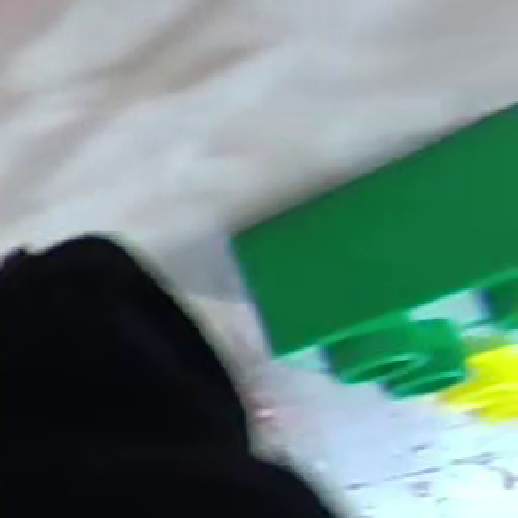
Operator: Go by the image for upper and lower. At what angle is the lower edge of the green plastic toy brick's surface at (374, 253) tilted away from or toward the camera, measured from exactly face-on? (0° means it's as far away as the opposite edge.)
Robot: toward the camera by 7 degrees
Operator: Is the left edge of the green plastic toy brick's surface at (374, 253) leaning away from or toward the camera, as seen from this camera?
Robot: away from the camera
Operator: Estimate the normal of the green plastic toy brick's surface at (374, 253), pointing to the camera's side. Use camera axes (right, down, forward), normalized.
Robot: (-0.34, -0.13, -0.93)
